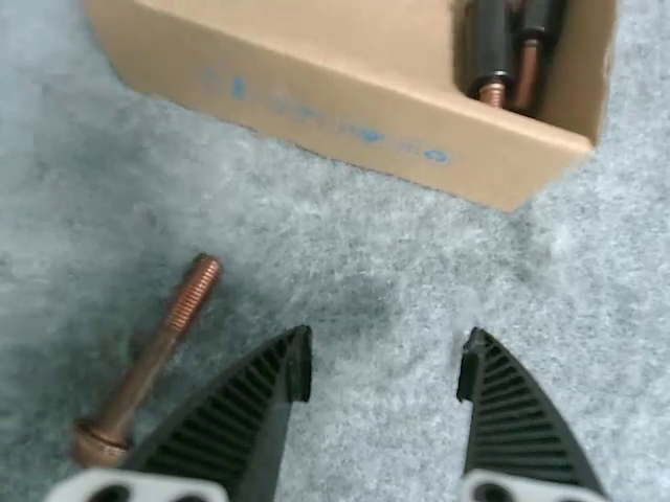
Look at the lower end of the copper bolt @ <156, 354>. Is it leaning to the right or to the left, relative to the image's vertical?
Left.

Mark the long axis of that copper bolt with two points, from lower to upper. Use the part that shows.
<86, 467> and <215, 259>

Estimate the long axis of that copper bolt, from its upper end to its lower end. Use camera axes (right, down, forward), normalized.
x=-0.45, y=0.84, z=-0.30

